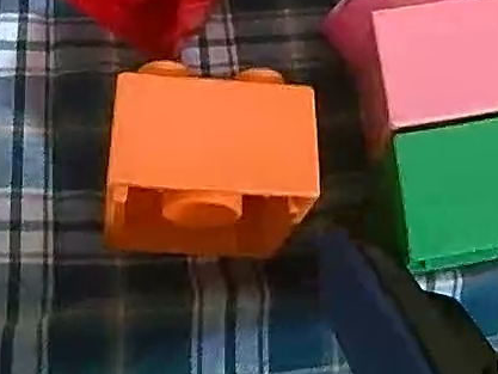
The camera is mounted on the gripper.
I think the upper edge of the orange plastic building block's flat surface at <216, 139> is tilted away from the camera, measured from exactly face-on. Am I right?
Yes.
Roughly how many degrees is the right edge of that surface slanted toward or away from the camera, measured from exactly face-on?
6° away from the camera.
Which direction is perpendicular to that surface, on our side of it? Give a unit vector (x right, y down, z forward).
[0.14, -0.32, -0.94]
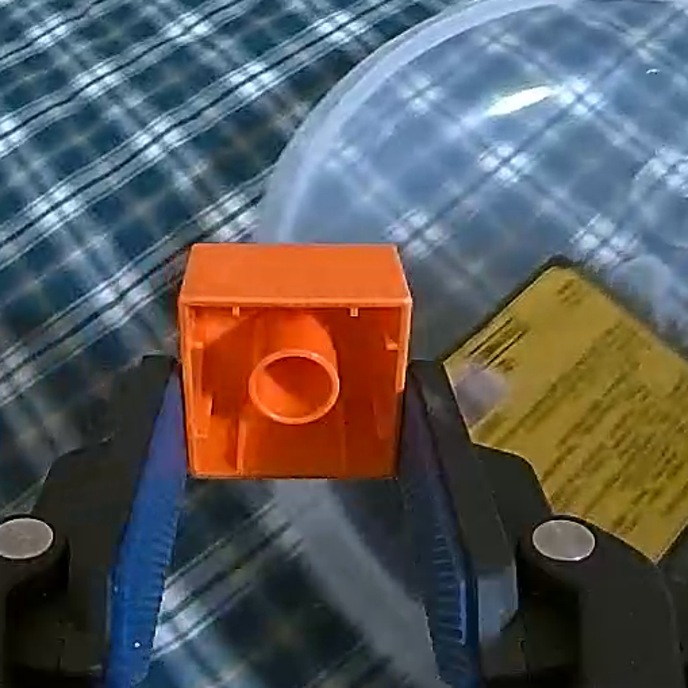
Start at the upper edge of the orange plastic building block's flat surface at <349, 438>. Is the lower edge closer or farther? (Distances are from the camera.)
Farther.
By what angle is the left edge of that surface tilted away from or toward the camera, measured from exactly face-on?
5° toward the camera.
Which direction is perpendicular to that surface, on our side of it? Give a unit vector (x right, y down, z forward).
[0.08, 0.34, -0.94]
